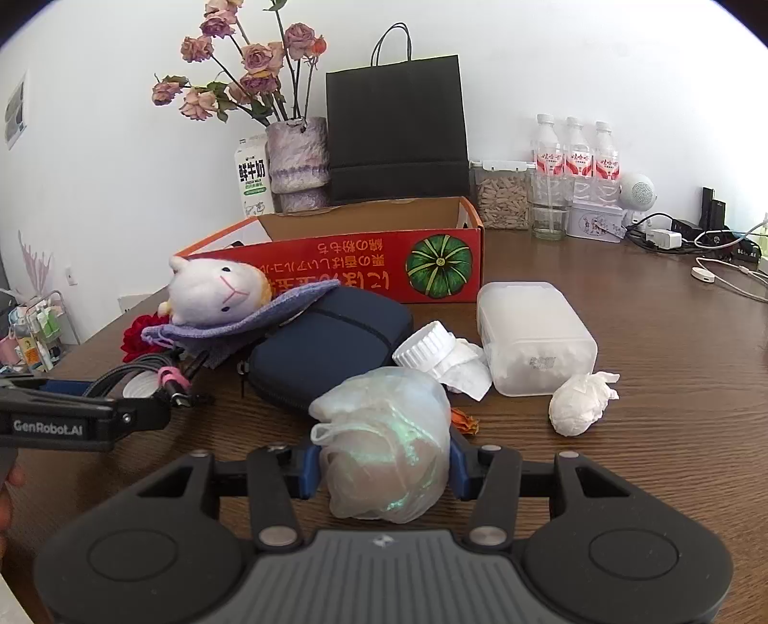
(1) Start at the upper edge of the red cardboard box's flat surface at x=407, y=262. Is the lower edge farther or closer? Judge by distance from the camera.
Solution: farther
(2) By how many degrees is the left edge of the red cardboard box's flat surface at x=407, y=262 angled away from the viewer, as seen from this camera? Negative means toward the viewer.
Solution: 4
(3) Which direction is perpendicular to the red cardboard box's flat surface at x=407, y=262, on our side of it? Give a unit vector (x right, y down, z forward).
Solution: x=-0.12, y=0.44, z=-0.89
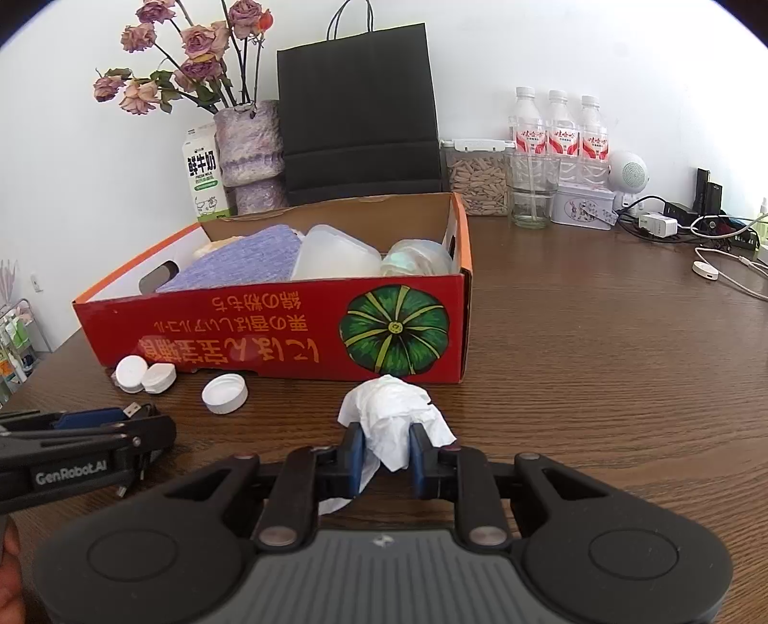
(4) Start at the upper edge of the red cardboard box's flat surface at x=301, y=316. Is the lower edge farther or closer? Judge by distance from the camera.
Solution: farther
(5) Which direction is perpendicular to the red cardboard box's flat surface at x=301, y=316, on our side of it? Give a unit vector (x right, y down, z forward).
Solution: x=-0.15, y=0.52, z=-0.84
